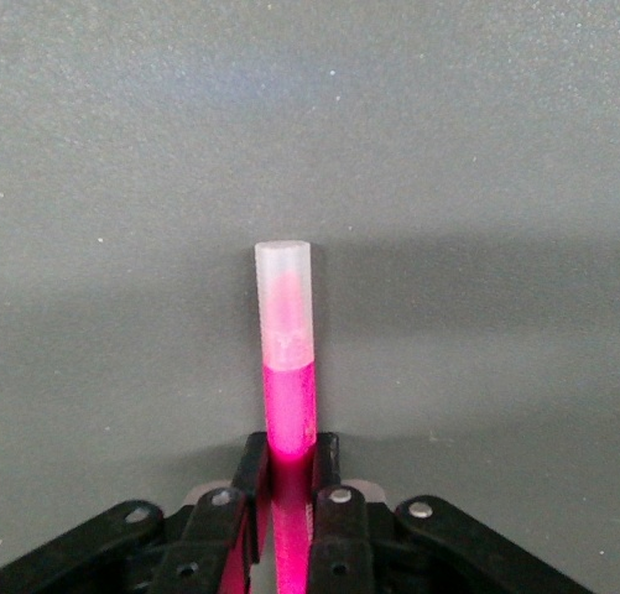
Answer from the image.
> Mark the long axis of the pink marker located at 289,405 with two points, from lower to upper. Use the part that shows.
296,593 and 284,241
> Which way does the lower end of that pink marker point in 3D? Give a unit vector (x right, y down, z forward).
x=0.02, y=0.99, z=0.13
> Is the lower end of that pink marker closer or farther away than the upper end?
Farther away.
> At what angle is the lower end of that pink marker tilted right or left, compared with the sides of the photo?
2 deg right.
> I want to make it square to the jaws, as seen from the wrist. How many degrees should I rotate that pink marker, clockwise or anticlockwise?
0 deg.
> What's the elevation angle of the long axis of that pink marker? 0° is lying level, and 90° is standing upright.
7 deg.
